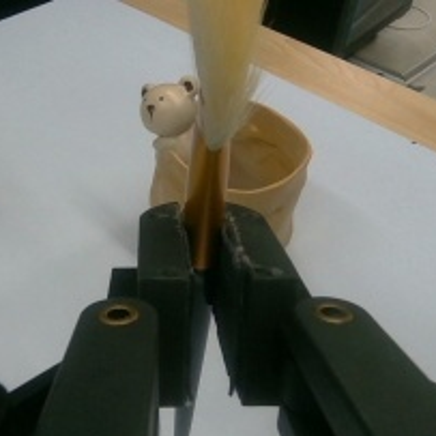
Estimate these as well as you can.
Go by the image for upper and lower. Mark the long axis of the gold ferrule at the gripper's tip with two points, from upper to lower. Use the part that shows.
(214,129) and (200,269)
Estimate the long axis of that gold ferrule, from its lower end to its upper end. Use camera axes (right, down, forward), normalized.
(0.10, -0.95, -0.30)
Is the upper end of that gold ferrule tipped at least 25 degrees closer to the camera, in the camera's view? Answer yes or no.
no
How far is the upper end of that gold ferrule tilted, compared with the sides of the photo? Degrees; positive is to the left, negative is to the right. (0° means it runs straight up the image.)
-6
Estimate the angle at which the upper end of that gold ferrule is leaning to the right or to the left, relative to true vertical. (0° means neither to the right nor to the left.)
3 degrees right
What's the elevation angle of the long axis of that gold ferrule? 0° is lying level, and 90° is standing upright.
61 degrees
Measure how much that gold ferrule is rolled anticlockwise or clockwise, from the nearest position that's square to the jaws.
3 degrees clockwise
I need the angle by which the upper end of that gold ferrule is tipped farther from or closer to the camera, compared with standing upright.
29 degrees farther
